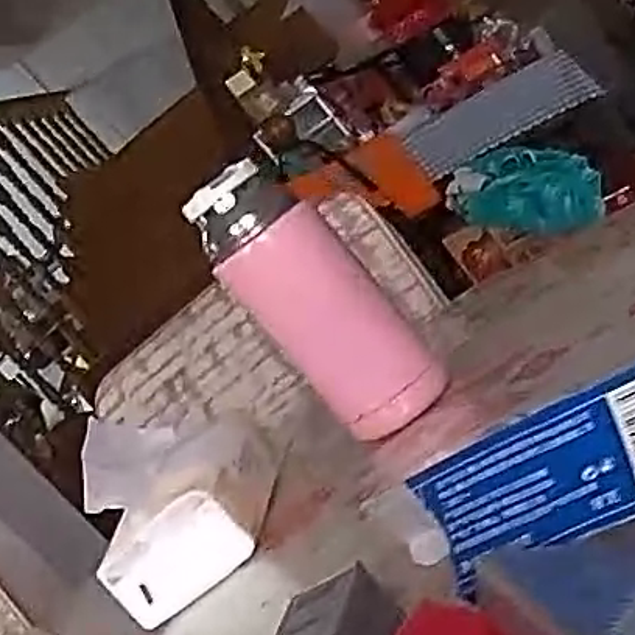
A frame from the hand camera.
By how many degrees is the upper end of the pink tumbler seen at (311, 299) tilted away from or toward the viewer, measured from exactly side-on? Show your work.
Ends: upper (212, 179); lower (409, 422)
Axis, lower to upper (right, down, forward): x=-0.61, y=-0.79, z=-0.09
Result: 4 deg toward
